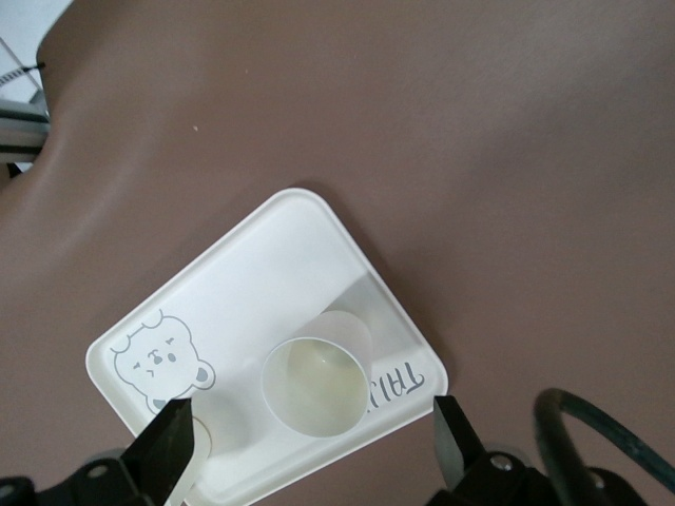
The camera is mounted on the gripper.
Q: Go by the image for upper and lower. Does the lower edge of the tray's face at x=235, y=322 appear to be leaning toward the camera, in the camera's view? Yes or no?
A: no
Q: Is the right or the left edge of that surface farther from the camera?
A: left
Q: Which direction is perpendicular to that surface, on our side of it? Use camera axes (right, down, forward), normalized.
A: [-0.22, 0.21, -0.95]
